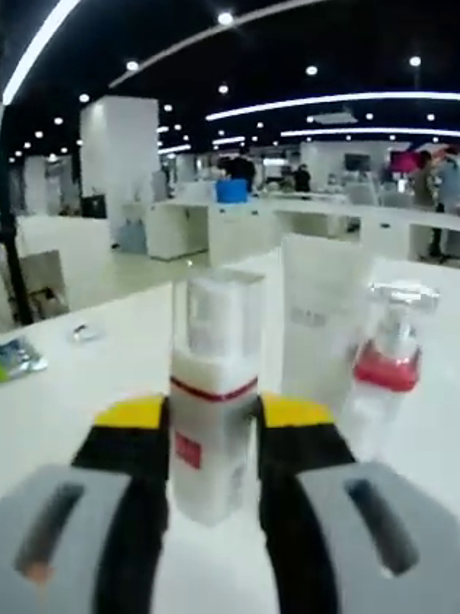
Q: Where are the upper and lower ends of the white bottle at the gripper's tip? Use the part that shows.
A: (224, 270) and (202, 524)
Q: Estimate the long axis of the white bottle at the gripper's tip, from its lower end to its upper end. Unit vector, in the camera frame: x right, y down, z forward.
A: [0.08, -0.98, -0.20]
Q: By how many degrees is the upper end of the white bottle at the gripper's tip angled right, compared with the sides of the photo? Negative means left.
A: 5
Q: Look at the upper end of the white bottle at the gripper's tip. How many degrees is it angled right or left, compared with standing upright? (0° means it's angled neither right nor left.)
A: 7° right
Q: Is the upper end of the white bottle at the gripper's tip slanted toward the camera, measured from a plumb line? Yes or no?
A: No
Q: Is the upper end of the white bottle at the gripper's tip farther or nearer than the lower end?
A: Nearer
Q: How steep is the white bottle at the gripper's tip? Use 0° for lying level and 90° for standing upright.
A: 78°
